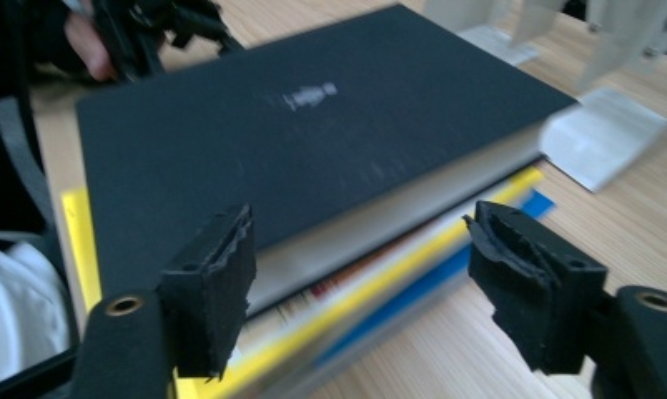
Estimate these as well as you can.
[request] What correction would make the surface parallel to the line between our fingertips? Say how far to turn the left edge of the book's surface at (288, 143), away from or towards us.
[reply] turn it 1 degree towards us
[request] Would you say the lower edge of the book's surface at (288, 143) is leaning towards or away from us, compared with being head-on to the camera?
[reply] towards
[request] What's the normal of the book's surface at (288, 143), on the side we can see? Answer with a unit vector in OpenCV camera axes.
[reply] x=-0.01, y=-0.63, z=-0.78
